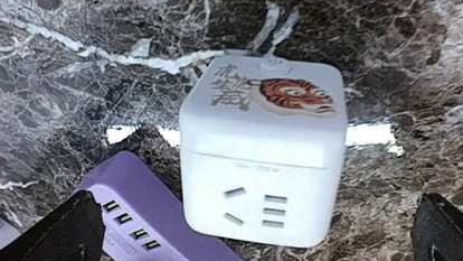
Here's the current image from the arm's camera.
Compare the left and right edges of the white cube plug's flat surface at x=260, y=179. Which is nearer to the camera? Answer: right
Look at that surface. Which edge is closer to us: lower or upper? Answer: upper
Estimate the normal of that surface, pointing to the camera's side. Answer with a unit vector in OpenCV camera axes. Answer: x=-0.21, y=0.52, z=-0.83
